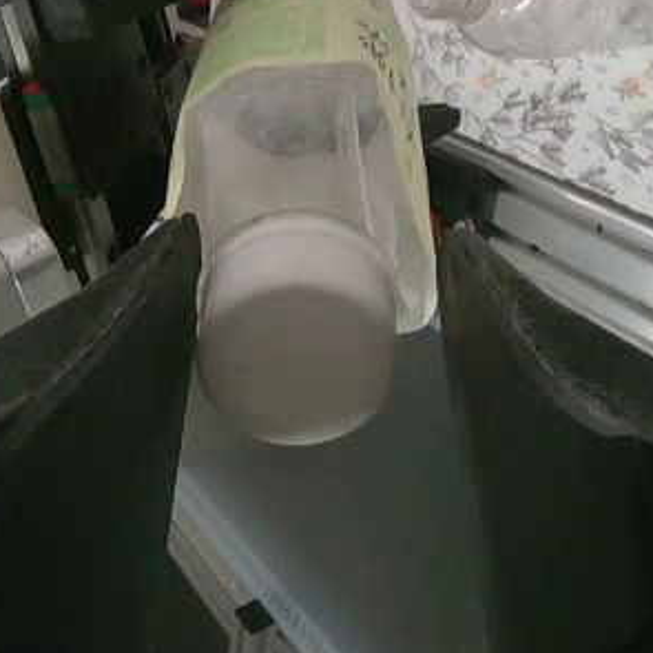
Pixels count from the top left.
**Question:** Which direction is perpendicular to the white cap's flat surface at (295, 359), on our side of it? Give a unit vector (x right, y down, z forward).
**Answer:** (-0.02, 0.39, -0.92)

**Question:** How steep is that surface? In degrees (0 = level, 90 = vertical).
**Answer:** 51 degrees

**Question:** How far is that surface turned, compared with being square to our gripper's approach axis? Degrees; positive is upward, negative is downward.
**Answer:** 40

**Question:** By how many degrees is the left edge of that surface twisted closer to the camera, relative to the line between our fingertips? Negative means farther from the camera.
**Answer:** -1

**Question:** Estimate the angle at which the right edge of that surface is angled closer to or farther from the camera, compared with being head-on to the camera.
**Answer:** closer by 3 degrees

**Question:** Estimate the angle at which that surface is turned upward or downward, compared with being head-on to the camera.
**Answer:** down by 25 degrees

